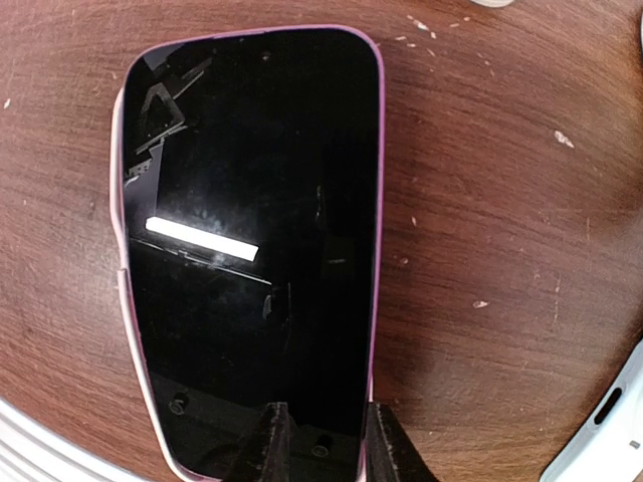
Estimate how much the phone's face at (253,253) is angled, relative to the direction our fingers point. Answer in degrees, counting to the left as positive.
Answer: 3
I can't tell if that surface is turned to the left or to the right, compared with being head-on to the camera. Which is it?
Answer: to the left
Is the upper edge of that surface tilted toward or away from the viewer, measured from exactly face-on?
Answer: toward the viewer
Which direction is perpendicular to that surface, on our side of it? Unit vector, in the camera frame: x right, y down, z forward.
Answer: x=-0.07, y=0.20, z=-0.98
